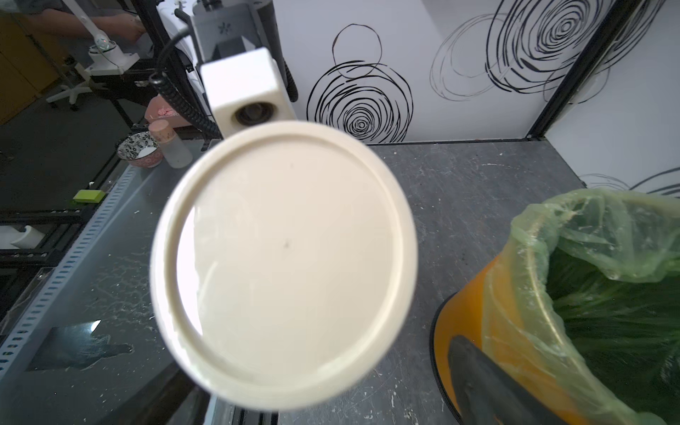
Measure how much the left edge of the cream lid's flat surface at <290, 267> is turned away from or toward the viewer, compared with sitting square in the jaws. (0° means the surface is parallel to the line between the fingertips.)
1 degree away from the viewer.
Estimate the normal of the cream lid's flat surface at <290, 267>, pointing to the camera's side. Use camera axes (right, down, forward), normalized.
[0.01, -0.26, -0.97]
